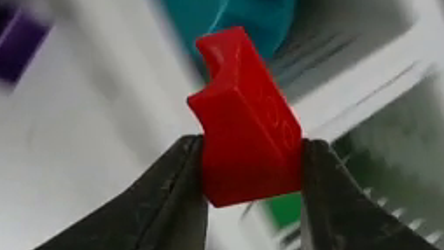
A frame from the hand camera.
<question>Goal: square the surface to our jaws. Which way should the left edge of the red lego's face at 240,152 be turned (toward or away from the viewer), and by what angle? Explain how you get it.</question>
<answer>Normal (right, down, forward): (-0.12, 0.42, -0.90)
Line between the fingertips: (1.00, 0.00, -0.08)
Result: Turn it toward the viewer by 2 degrees.</answer>
